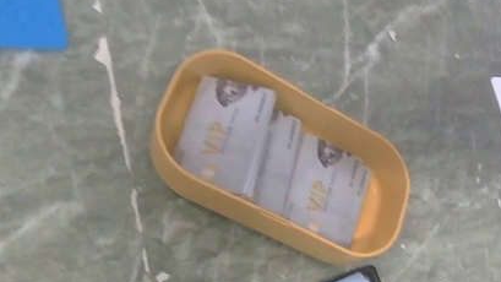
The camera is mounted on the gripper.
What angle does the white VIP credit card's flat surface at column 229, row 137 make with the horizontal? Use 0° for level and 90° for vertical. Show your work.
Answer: Normal (right, down, forward): x=0.14, y=-0.42, z=-0.90
Up: x=0.33, y=-0.40, z=-0.86
Result: 11 degrees
